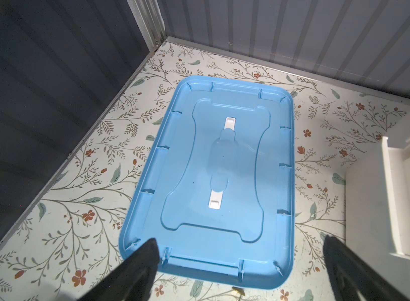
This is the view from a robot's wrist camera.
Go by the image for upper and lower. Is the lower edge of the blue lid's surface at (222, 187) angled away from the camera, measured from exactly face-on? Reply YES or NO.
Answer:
NO
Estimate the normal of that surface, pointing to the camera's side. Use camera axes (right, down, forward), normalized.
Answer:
(-0.15, -0.44, -0.89)
